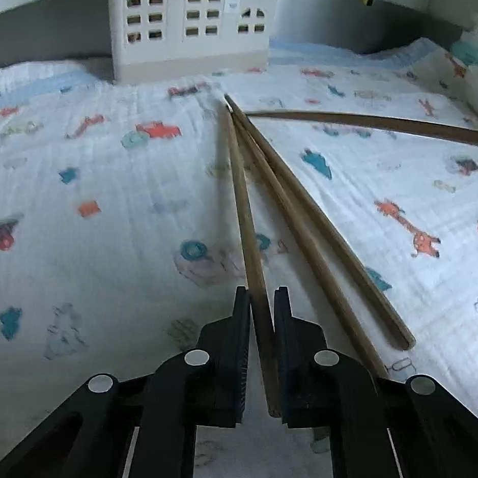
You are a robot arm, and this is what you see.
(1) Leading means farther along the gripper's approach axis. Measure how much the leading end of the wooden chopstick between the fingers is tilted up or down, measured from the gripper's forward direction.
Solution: 31° up
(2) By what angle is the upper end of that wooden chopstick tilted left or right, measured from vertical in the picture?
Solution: 9° left
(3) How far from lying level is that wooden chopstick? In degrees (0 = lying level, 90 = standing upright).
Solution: 0°
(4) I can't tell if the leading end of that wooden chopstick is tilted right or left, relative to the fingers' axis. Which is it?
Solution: left
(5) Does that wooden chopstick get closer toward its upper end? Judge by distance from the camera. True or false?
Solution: false
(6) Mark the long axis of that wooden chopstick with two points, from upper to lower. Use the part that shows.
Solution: column 229, row 112 and column 279, row 417
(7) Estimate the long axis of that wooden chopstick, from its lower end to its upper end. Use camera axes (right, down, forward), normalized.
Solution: x=-0.10, y=-0.77, z=0.64
